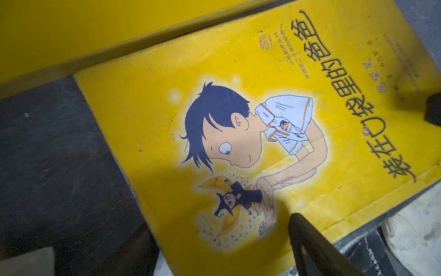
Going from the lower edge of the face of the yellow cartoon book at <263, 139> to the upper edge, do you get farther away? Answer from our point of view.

yes

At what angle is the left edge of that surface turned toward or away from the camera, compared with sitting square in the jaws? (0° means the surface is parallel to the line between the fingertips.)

7 deg toward the camera

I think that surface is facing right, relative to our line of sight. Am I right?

yes

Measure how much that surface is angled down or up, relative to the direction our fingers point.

38 deg up

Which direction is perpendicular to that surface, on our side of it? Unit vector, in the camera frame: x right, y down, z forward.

x=0.12, y=-0.18, z=-0.98

